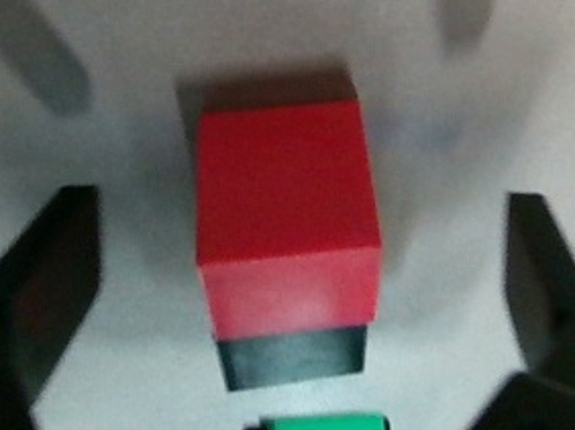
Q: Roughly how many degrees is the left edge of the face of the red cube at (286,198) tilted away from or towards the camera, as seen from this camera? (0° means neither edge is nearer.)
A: 0 degrees
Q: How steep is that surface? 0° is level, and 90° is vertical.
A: 86 degrees
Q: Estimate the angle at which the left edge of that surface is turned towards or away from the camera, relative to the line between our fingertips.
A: Towards by 5 degrees
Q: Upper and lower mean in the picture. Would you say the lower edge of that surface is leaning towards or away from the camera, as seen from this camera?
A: Towards
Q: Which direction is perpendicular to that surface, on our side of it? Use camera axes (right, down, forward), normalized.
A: x=0.01, y=-0.40, z=-0.92
